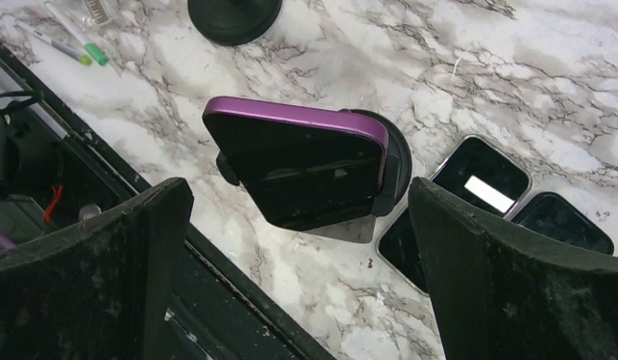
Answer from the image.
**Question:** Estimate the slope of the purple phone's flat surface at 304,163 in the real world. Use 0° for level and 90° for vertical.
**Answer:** 67 deg

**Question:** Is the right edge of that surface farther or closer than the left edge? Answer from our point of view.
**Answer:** closer

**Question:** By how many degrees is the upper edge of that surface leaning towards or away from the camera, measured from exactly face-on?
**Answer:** 64 deg towards

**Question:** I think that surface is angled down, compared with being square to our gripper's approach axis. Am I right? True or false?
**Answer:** true

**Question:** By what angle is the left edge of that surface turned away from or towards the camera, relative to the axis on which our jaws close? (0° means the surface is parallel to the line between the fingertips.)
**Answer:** 13 deg away

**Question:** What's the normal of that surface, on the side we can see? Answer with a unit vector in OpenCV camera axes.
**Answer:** (-0.21, 0.90, -0.39)

